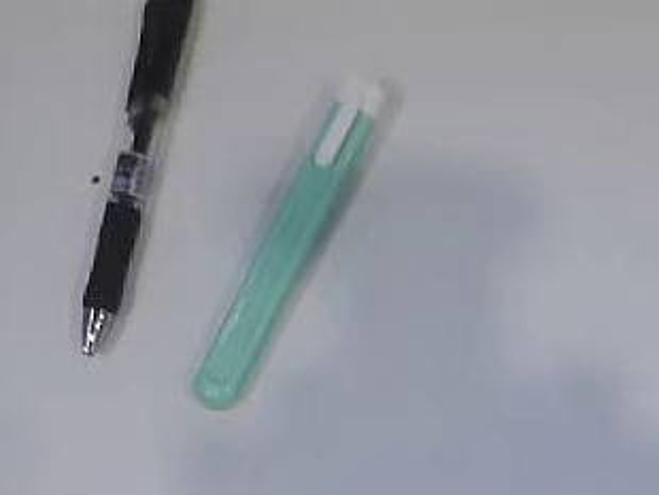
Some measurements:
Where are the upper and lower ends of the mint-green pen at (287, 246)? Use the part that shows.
(368, 80) and (208, 407)
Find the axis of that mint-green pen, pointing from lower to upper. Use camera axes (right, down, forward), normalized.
(0.45, -0.88, 0.16)
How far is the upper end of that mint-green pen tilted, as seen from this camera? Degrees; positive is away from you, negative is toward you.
8
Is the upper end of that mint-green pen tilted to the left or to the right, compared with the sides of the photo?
Right
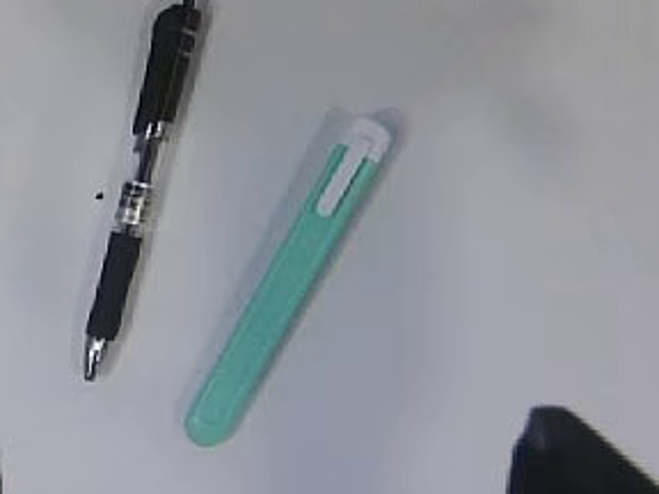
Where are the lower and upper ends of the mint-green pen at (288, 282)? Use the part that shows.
(198, 444) and (378, 122)
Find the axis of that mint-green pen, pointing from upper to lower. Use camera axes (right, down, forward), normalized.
(-0.49, 0.87, 0.08)
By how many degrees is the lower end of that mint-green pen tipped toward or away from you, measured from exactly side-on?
7° away
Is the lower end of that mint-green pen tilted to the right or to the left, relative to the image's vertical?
Left
